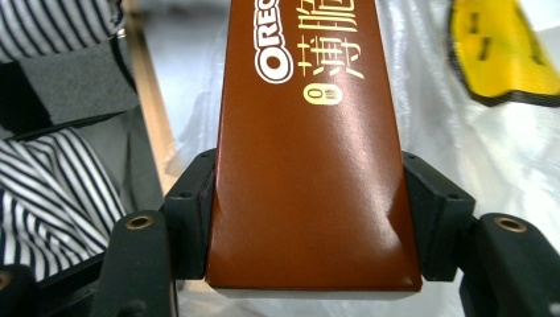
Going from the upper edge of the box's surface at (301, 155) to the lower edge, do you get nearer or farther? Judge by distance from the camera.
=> nearer
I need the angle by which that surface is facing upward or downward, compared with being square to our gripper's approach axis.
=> up by 39°
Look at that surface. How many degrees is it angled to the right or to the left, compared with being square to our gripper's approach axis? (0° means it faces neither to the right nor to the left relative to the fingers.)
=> 0°
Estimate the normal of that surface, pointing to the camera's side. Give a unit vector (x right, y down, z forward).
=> [0.01, -0.35, -0.94]
